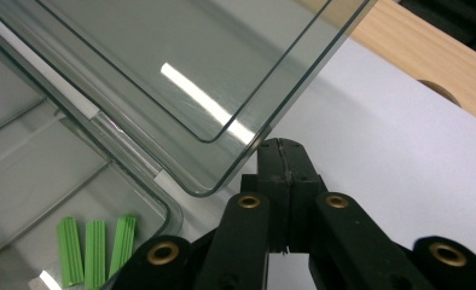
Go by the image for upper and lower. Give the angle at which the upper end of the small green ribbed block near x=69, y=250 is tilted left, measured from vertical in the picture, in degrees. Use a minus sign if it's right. 7
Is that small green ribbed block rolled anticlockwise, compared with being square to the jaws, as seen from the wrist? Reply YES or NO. YES
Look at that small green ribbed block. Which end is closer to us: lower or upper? The lower end
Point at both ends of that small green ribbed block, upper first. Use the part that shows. x=65, y=217 and x=73, y=285
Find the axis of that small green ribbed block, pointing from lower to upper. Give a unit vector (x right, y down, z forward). x=-0.36, y=-0.85, z=0.39
